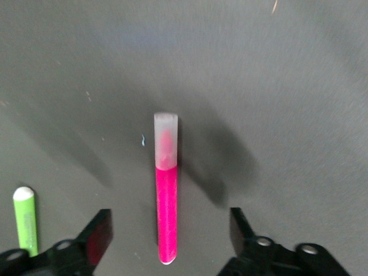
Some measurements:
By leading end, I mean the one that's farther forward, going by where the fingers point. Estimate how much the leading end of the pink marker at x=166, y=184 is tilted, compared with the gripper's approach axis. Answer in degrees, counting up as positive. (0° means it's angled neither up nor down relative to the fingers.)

-75

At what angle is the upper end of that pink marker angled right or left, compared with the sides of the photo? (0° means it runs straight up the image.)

1° left

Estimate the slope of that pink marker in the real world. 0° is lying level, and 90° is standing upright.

4°

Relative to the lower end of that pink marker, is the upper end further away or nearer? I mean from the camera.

nearer

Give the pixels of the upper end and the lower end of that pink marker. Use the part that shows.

x=165, y=112 and x=167, y=264

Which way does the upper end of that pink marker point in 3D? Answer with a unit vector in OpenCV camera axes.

(0.01, -0.94, -0.33)

